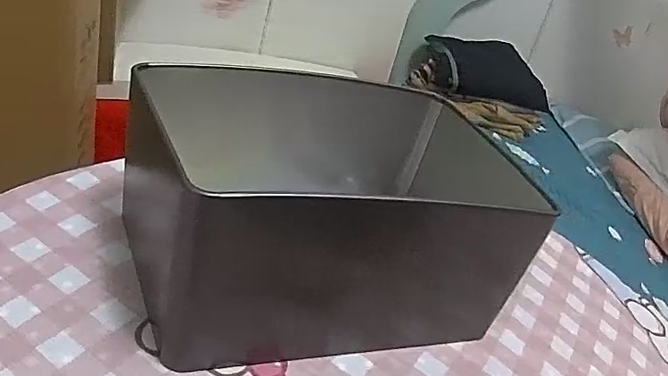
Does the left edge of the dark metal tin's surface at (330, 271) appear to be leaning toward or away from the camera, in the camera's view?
Toward the camera
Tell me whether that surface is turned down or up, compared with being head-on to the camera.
Down
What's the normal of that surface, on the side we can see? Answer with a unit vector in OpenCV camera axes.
(0.39, 0.55, -0.74)
